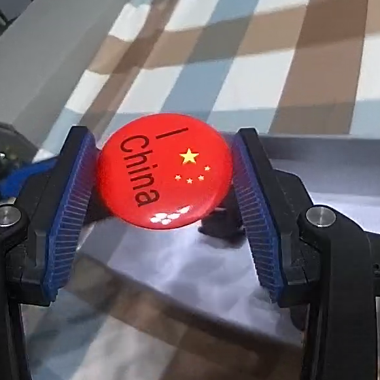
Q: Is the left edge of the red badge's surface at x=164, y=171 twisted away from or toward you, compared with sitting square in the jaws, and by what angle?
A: 4° away from me
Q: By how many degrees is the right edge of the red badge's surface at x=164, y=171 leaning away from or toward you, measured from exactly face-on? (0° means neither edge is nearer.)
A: 4° toward me
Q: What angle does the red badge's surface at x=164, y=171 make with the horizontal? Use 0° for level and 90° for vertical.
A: 31°
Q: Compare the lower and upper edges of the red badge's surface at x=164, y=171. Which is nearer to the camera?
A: the lower edge
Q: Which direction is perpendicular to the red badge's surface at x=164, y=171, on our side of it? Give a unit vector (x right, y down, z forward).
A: [-0.01, -0.43, -0.90]
